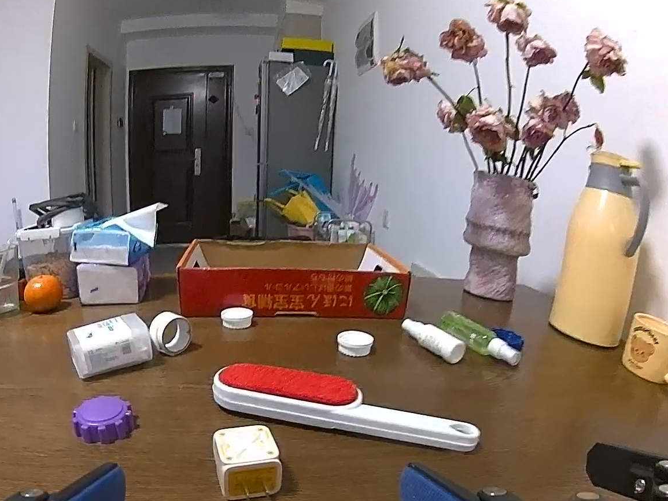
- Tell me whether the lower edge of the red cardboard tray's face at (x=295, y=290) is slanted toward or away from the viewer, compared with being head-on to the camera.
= Away
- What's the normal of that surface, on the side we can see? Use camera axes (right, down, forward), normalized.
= x=0.19, y=0.24, z=-0.95
